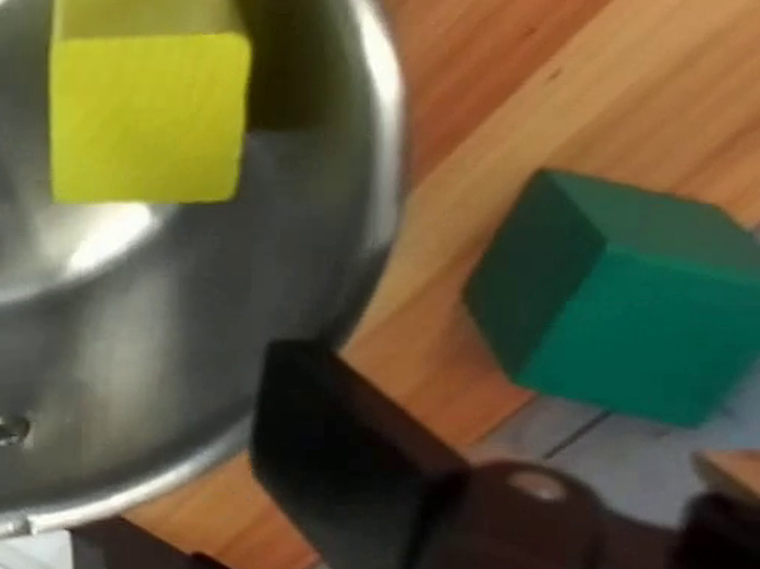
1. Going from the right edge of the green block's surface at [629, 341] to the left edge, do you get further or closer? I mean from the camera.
Closer
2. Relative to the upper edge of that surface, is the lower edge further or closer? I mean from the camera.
Further
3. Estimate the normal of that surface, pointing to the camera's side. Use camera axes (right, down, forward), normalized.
[0.08, 0.44, -0.89]
